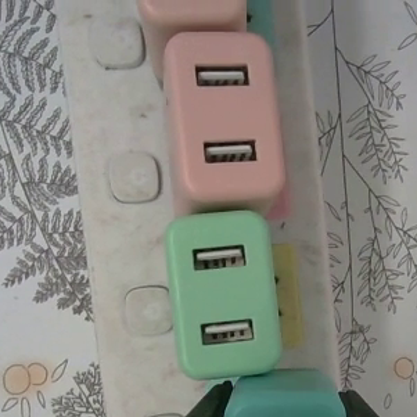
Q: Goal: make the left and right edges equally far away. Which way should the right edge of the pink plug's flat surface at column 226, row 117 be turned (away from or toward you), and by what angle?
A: Turn it toward me by 5°.
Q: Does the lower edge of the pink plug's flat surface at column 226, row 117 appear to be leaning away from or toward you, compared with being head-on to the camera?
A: Toward me.
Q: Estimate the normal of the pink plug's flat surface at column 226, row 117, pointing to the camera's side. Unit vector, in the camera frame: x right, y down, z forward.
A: [0.05, -0.19, -0.98]
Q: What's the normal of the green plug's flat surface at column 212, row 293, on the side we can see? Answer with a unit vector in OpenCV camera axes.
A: [-0.03, -0.17, -0.99]
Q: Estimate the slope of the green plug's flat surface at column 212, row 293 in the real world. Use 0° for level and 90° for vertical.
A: 1°.
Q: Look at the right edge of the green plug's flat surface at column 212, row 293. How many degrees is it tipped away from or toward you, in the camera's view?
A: Toward me by 1°.
